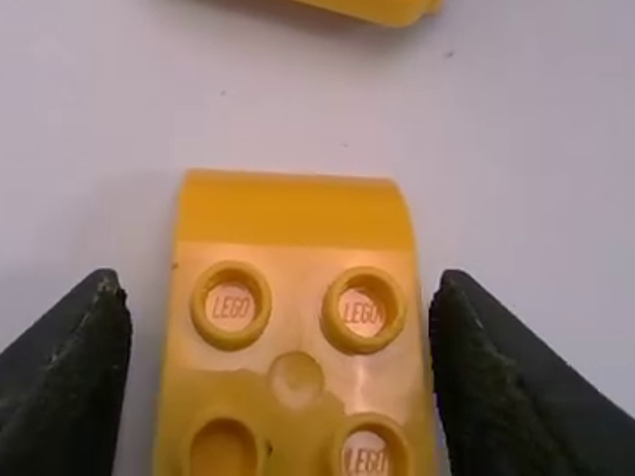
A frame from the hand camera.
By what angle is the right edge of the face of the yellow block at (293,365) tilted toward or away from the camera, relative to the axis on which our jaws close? away from the camera by 4°
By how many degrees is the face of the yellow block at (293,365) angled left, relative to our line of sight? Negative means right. -5
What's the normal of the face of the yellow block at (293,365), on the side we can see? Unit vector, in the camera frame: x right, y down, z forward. x=0.12, y=-0.24, z=-0.96
